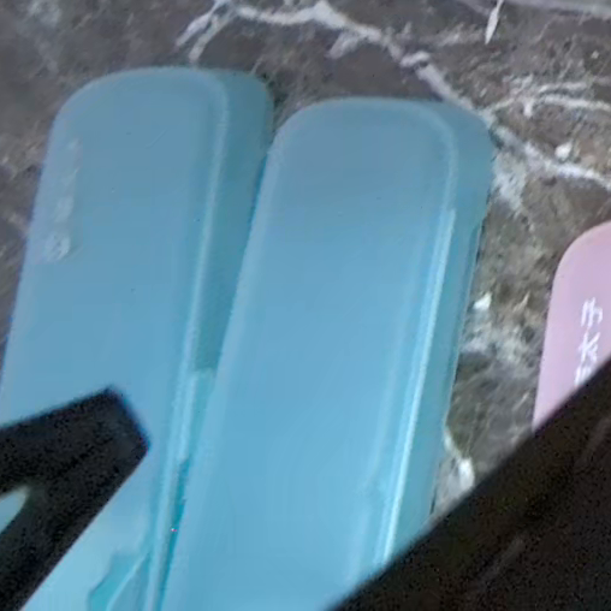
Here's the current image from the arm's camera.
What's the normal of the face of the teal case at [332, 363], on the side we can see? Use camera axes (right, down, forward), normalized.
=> [-0.74, 0.08, -0.67]
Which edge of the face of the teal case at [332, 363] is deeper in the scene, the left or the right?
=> left
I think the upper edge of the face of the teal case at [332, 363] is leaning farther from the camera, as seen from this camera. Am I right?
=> nope
